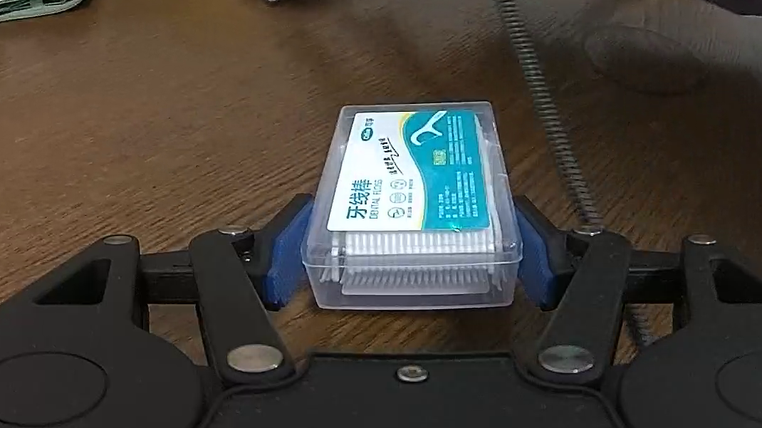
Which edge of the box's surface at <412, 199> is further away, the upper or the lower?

upper

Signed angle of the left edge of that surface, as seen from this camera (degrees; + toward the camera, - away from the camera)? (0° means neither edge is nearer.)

-7

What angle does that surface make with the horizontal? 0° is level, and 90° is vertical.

6°

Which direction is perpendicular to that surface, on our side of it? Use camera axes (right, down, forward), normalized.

x=-0.12, y=-0.66, z=-0.74

